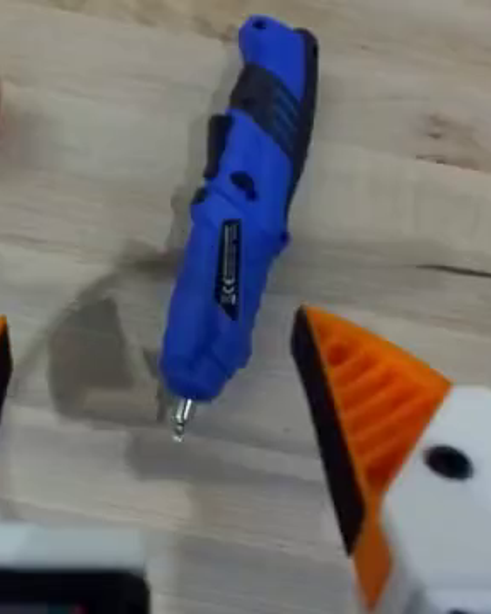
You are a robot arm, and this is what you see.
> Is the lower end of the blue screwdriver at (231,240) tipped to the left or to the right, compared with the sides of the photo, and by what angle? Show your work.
Ends: lower (176,439); upper (292,22)
Result: 15° to the left
